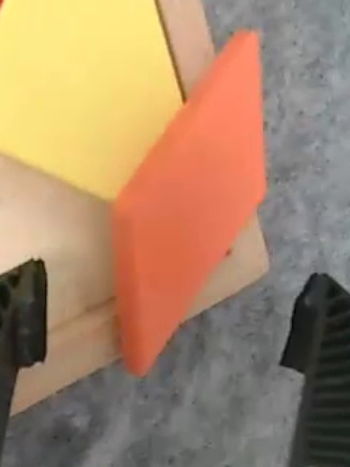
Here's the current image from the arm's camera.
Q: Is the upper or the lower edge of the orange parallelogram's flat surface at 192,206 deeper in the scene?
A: lower
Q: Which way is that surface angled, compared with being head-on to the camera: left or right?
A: right
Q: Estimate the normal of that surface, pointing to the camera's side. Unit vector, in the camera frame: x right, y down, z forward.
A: (0.66, 0.24, -0.71)
